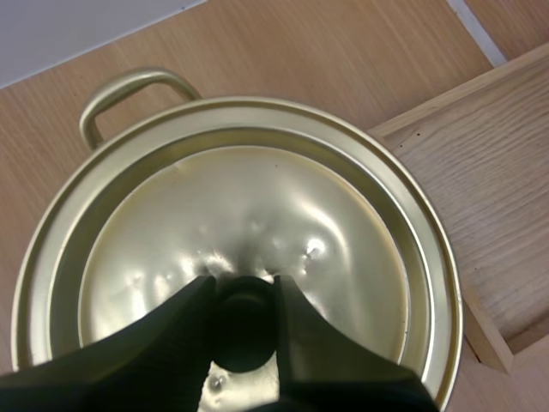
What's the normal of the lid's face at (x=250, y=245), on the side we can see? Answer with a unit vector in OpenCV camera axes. (0.01, -0.06, -1.00)
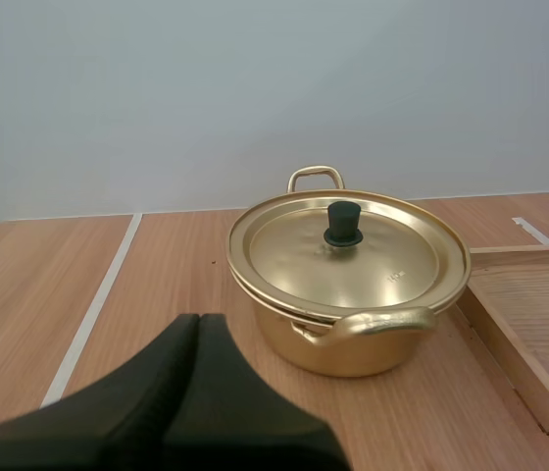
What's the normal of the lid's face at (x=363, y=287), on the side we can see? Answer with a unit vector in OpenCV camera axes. (-0.03, -0.86, -0.50)
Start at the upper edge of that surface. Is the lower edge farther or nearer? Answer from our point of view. nearer
